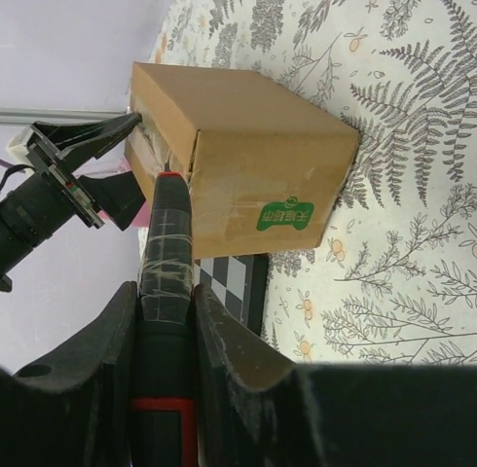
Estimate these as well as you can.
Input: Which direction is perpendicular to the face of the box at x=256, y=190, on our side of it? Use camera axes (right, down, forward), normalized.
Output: (0.40, 0.57, -0.72)
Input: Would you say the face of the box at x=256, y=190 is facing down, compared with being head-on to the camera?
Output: Yep.
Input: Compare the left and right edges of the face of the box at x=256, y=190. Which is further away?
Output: Right.
